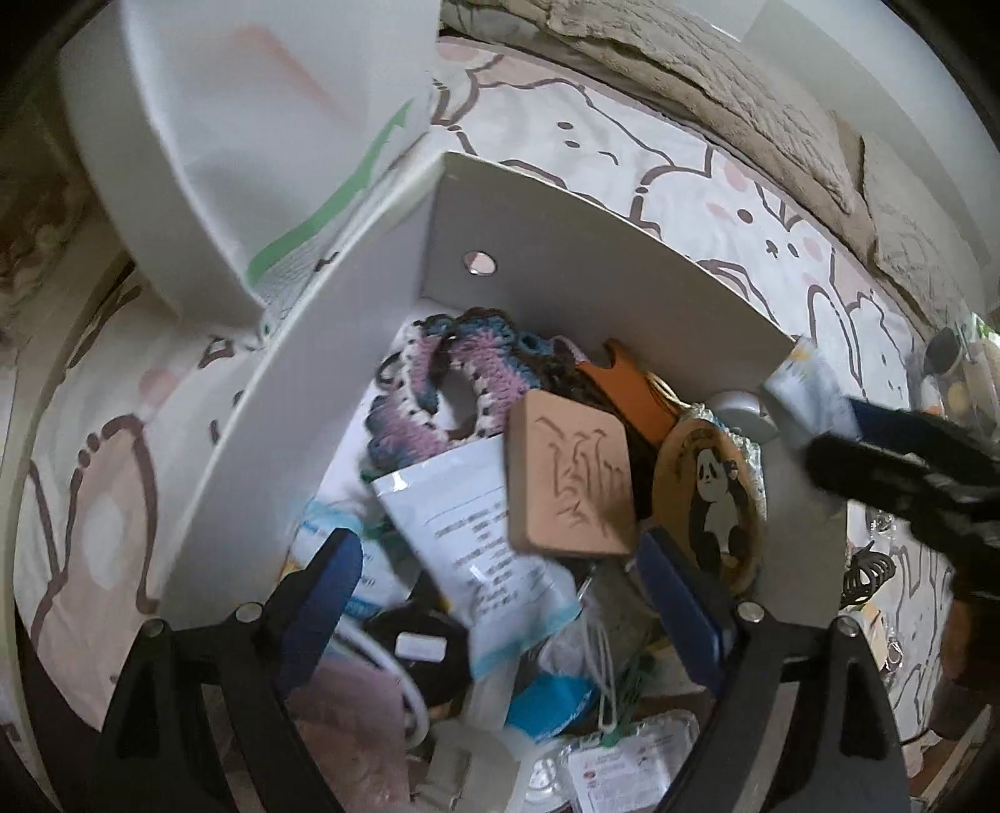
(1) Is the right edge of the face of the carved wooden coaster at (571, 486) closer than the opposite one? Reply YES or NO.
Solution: NO
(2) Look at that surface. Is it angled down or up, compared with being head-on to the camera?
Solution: up
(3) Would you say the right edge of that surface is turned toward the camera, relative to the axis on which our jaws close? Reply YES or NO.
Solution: NO
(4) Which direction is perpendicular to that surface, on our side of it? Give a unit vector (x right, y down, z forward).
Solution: x=0.43, y=-0.42, z=-0.80
